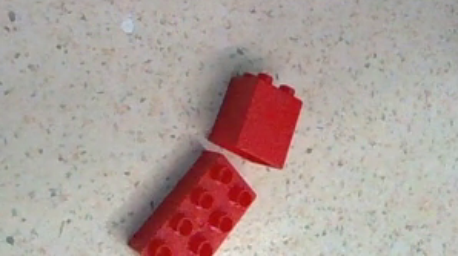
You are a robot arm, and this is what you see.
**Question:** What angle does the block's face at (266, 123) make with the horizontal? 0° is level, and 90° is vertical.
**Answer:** 1 degree

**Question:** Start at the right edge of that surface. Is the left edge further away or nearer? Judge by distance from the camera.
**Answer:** Nearer

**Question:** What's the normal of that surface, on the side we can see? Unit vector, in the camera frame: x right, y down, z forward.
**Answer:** x=0.47, y=0.07, z=-0.88

